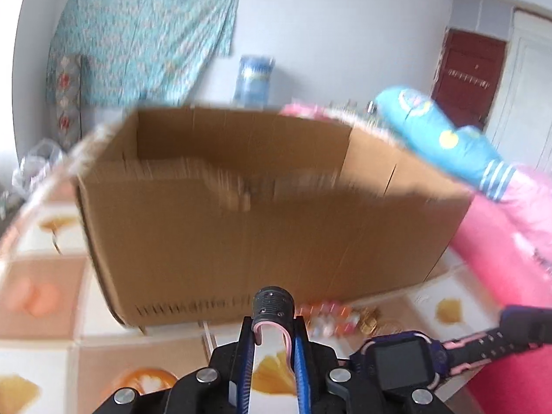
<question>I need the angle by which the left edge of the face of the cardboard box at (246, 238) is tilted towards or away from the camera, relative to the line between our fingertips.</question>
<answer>18° towards the camera</answer>
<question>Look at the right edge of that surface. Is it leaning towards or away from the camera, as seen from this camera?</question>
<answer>away from the camera</answer>
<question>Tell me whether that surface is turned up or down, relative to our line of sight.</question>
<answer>down</answer>
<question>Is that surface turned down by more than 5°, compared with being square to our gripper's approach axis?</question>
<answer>yes</answer>
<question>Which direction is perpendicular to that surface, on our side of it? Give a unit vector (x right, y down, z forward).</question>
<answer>(0.32, 0.53, -0.79)</answer>
